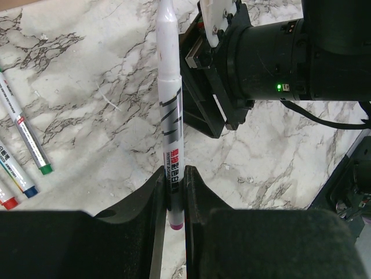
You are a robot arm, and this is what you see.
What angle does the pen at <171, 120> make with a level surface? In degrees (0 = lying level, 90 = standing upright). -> 35°.
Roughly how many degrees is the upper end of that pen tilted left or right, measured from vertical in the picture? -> Left by 2°.
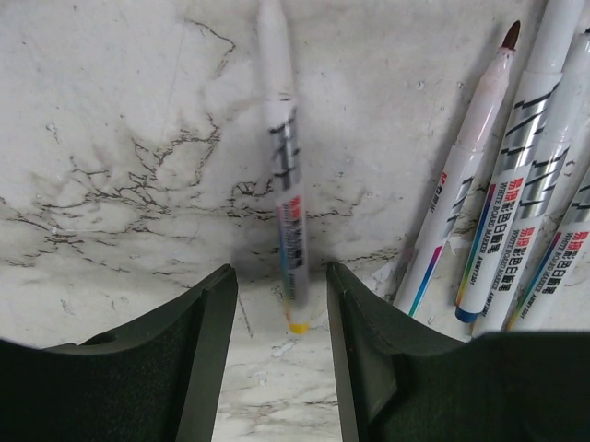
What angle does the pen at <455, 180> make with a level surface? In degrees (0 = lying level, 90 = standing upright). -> 3°.
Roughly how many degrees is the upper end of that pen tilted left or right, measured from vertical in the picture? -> Right by 22°.
